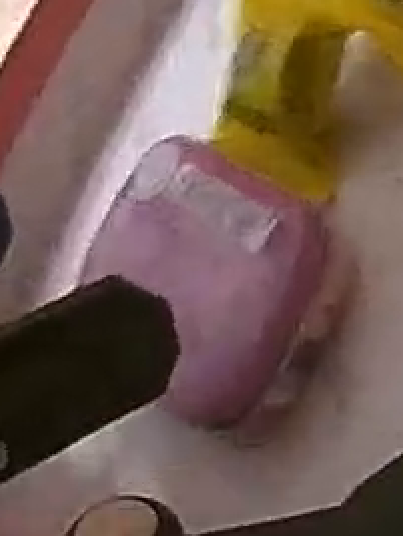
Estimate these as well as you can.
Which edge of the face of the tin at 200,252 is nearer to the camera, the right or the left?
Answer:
right
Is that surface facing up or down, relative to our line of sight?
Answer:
up
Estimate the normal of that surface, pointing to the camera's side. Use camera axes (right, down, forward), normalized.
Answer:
[-0.63, -0.36, -0.68]
